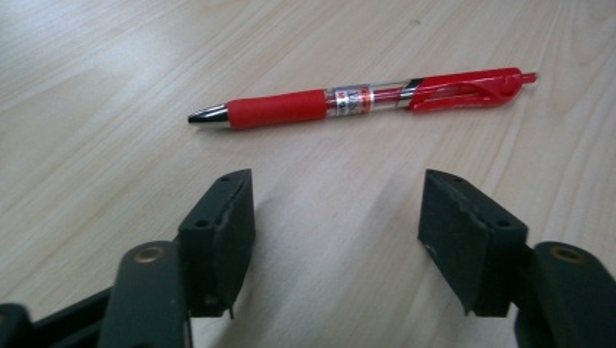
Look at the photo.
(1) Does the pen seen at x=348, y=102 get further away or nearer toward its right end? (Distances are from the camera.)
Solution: further away
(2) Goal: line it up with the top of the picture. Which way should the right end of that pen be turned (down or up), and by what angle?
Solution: turn it down by 6 deg
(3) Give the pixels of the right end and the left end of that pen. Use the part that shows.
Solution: x=535, y=81 and x=188, y=120
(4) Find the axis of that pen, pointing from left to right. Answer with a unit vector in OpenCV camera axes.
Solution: x=0.99, y=-0.13, z=0.09
